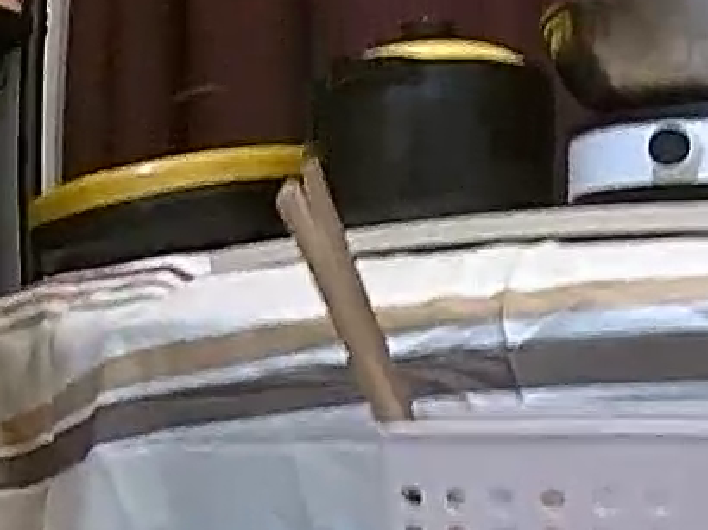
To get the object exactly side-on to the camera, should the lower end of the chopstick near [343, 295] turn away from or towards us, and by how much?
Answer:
Turn it 12° away from us.
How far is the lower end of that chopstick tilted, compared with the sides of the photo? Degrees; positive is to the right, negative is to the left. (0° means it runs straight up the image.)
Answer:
22
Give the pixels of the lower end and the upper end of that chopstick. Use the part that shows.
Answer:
[396, 424] and [292, 166]
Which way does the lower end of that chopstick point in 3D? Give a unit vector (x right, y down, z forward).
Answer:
[0.38, 0.90, -0.23]
